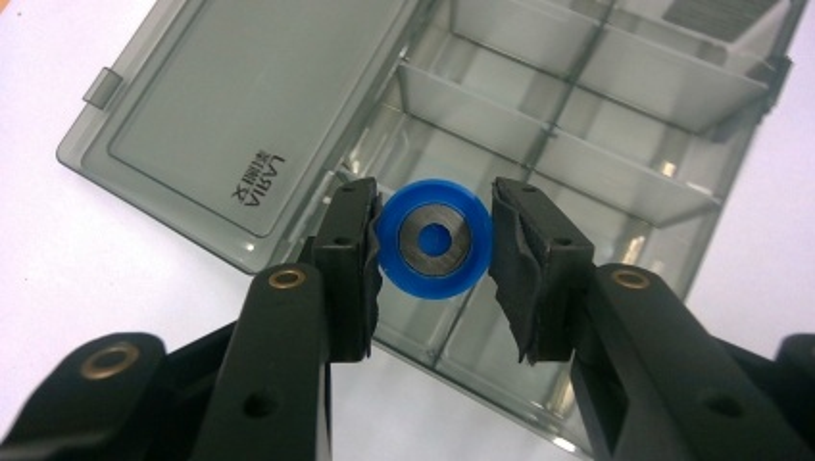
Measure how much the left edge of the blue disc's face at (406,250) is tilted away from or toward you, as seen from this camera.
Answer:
1 degree away
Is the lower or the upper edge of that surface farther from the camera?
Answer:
Lower
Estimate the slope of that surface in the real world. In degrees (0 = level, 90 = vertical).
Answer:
19 degrees
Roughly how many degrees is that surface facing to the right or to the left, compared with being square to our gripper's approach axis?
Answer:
1 degree left
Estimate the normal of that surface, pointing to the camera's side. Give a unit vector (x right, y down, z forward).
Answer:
x=-0.01, y=0.13, z=-0.99
